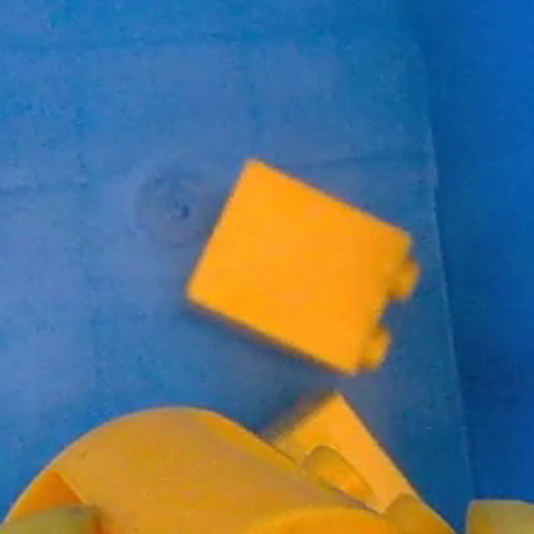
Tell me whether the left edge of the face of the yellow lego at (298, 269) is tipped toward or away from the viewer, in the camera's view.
Toward.
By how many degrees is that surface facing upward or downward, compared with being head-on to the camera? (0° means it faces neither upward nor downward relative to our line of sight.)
Up by 6 deg.
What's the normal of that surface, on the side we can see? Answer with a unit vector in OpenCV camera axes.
[0.13, -0.11, -0.99]
